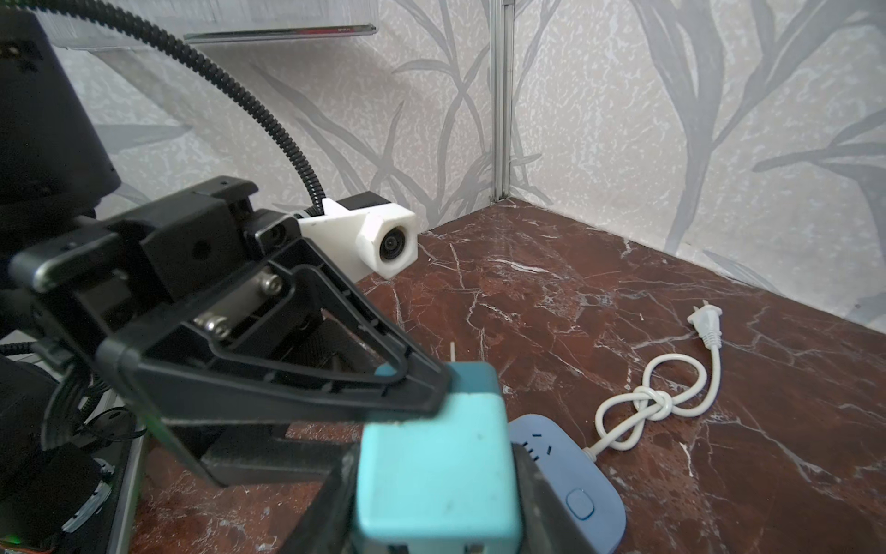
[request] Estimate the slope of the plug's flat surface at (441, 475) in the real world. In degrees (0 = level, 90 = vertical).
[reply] 13 degrees.
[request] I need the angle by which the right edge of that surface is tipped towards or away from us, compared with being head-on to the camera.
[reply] 0 degrees.
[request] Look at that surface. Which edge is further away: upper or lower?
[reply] Upper.
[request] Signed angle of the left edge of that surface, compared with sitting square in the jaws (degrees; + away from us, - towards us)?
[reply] 2
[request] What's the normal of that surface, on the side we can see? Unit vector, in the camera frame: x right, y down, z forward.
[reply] x=-0.01, y=-0.70, z=-0.72
